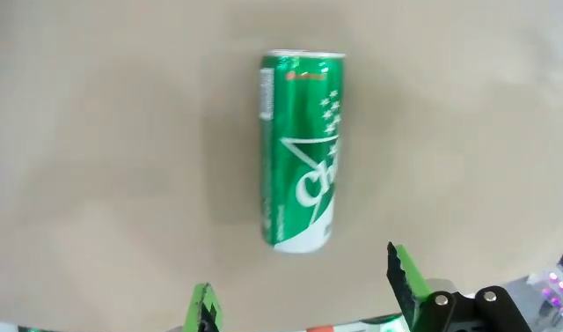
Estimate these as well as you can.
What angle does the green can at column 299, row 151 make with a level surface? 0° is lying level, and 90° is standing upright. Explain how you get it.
Ends: upper column 301, row 50; lower column 297, row 252
Axis, lower to upper (right, down, forward): x=0.00, y=-0.93, z=-0.36
Up: x=0.12, y=0.38, z=-0.92
Result: 2 degrees.

